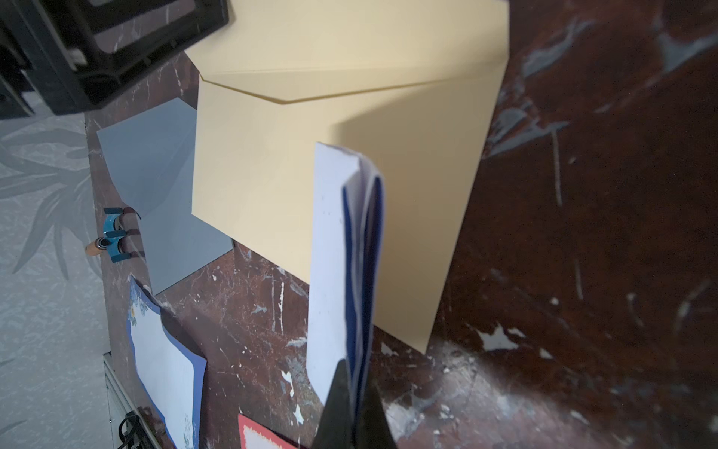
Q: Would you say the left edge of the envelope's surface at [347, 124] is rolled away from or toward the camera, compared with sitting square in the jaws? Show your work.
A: Normal (right, down, forward): x=-0.55, y=0.13, z=-0.82
Line between the fingertips: x=1.00, y=0.01, z=0.02
Result: Away from the camera.
